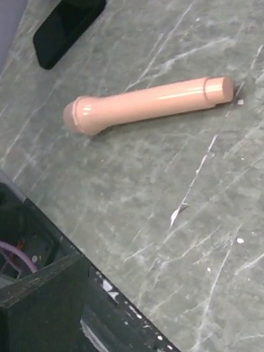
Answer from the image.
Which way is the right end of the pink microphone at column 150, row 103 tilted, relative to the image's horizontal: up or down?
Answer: up
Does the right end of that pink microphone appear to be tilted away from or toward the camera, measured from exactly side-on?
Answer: toward
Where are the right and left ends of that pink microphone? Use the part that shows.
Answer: column 233, row 88 and column 64, row 120
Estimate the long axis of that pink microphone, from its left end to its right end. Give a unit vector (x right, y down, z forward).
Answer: [0.76, -0.06, -0.65]
